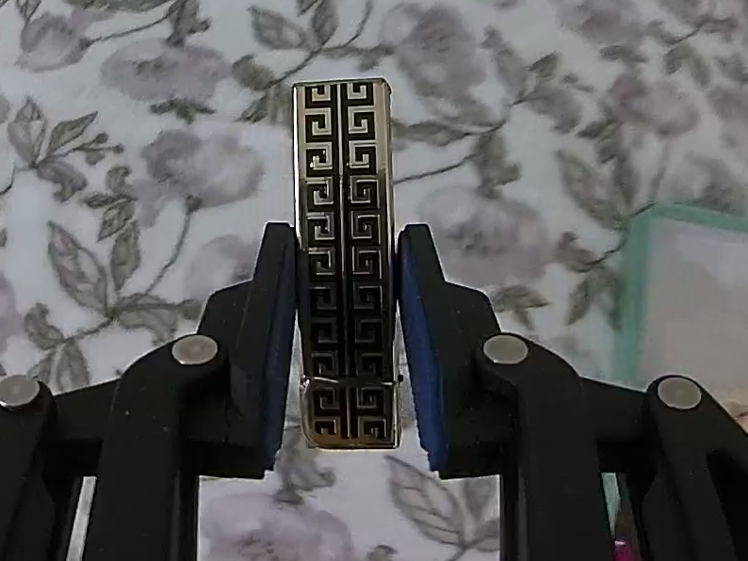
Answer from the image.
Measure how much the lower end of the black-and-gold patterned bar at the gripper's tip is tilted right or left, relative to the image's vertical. right by 2°
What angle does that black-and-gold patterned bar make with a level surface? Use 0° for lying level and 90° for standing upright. 20°
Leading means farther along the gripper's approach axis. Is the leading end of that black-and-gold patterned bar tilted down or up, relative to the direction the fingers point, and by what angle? up by 65°
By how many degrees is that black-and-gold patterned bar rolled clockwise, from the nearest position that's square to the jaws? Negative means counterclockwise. -3
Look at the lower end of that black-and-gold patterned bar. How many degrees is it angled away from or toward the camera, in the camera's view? away from the camera by 8°
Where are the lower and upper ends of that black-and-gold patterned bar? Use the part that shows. (352, 449) and (338, 80)
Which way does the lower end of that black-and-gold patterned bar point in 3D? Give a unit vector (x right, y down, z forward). x=0.04, y=0.99, z=0.15
